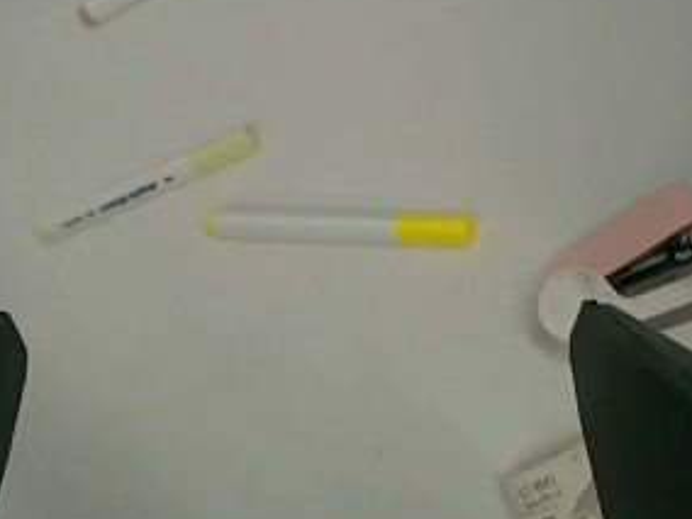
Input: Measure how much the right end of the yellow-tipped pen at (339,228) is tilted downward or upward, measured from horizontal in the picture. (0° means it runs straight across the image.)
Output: downward by 2 degrees
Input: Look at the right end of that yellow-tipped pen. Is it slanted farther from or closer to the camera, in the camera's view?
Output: closer to the camera
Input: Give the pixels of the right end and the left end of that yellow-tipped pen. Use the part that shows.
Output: (478,233) and (200,222)
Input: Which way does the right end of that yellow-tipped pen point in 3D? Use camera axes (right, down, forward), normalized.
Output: [0.88, 0.05, -0.47]
